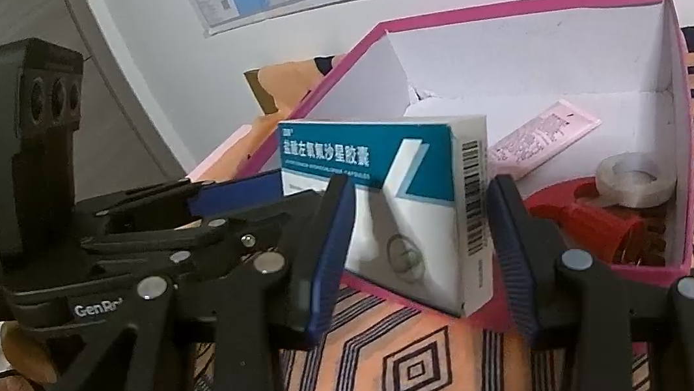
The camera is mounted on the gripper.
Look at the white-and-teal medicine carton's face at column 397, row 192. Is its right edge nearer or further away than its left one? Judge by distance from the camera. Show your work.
Normal (right, down, forward): x=-0.78, y=0.00, z=-0.62
Result: Nearer
